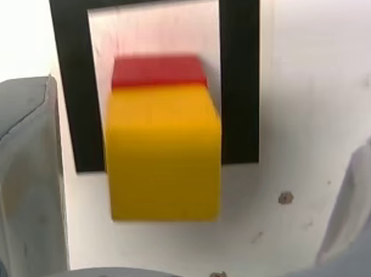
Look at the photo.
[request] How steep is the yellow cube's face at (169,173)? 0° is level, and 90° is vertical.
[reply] 1 deg.
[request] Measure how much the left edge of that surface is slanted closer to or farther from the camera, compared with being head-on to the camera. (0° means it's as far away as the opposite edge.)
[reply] Closer by 4 deg.
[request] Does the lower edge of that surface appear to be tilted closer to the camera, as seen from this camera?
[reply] Nope.
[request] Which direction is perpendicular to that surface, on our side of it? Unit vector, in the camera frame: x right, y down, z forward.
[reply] [0.09, 0.43, -0.90]
